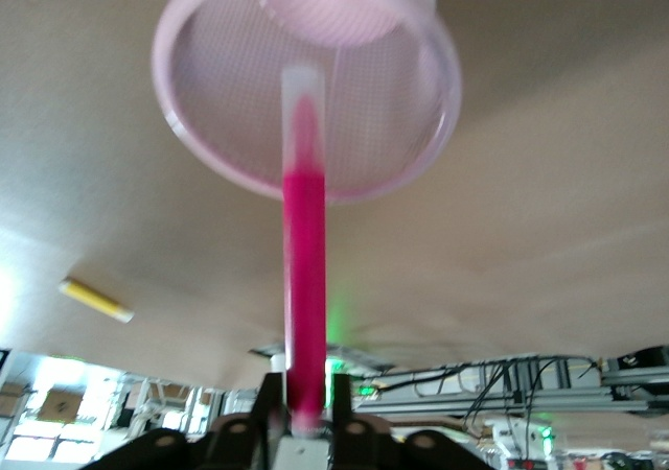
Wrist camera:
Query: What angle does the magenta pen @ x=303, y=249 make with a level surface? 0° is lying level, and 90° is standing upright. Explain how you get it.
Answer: Ends: upper x=302, y=64; lower x=305, y=433
Axis, lower to upper (right, down, forward): (0.00, -1.00, 0.00)
Up: (-0.09, 0.86, -0.51)
Result: 59 degrees
